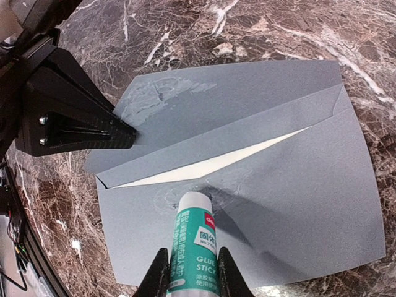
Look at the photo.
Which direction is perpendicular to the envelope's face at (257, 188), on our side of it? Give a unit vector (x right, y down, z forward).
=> [-0.43, -0.13, -0.89]
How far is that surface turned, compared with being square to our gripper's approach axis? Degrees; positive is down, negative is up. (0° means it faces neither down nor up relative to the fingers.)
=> -34
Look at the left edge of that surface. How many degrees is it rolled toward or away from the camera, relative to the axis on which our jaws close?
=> 26° away from the camera
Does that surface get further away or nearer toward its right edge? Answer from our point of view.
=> nearer
